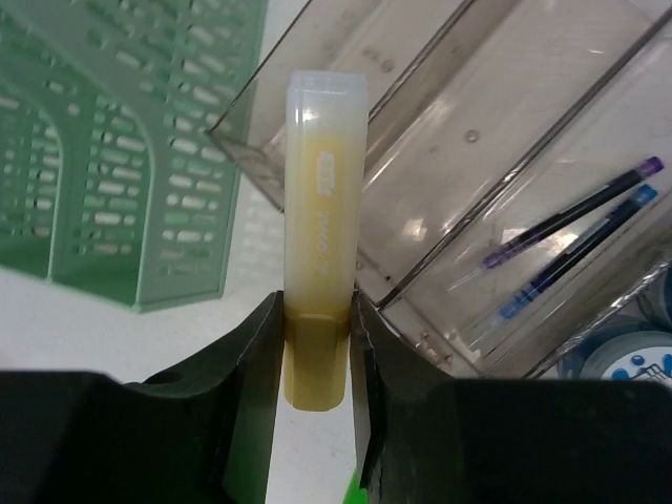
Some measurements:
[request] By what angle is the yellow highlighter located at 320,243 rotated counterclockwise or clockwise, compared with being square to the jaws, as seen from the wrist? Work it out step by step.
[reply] Ends: upper 328,72; lower 313,410
Axis, lower to upper (right, down, forward): x=0.05, y=-0.94, z=-0.33
Fingers: x=0.01, y=-0.77, z=0.64
Result: 3 deg CW
